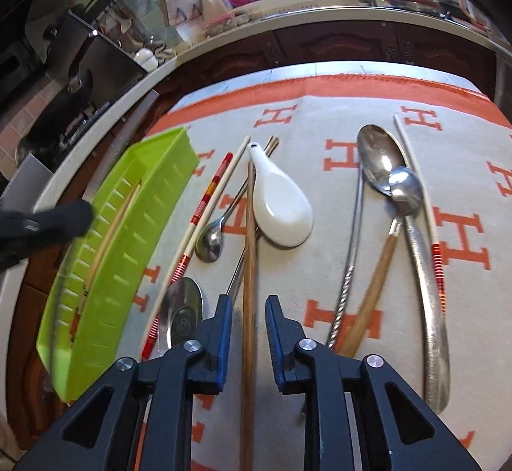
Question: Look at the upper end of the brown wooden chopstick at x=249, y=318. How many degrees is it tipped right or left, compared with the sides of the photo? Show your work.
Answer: Ends: upper x=250, y=161; lower x=246, y=470
Result: right by 1 deg

